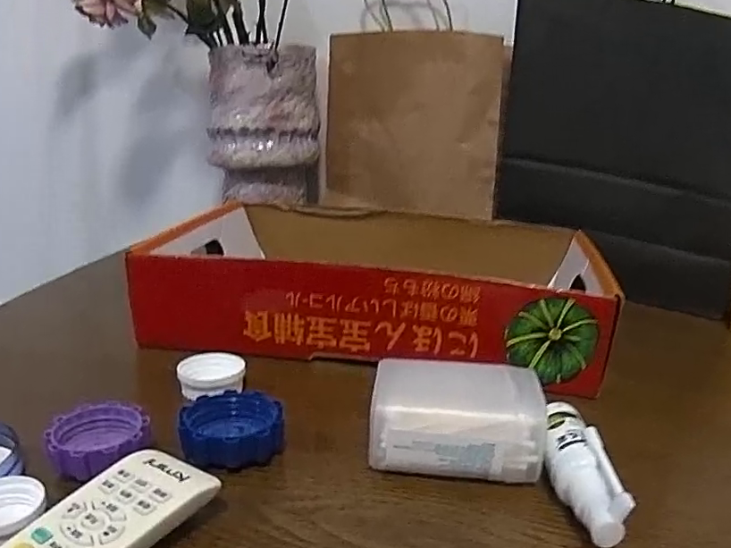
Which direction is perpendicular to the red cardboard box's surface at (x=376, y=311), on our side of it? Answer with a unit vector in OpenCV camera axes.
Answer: (-0.18, 0.30, -0.94)
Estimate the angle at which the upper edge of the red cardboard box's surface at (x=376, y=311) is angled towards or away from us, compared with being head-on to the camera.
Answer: Towards by 21°
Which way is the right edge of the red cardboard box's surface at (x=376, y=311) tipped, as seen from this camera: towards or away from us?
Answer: Towards
